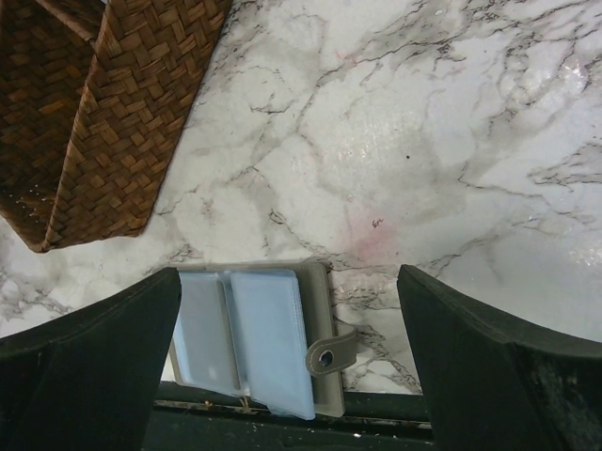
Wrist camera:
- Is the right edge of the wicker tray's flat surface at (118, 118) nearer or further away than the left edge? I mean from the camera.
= Further away
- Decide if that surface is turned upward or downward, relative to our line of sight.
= Down
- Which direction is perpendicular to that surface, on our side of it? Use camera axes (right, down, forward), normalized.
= (0.72, 0.62, -0.31)
